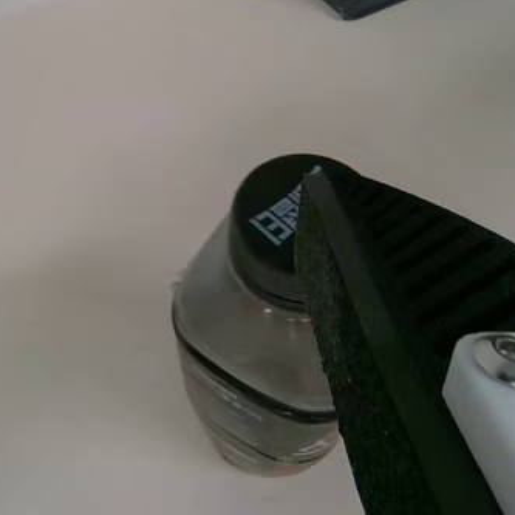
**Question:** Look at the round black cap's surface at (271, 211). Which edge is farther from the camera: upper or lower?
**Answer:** the upper edge

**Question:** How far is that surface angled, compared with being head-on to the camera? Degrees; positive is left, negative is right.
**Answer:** -2

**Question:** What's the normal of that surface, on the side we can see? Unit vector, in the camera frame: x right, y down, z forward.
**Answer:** (0.02, -0.46, -0.89)

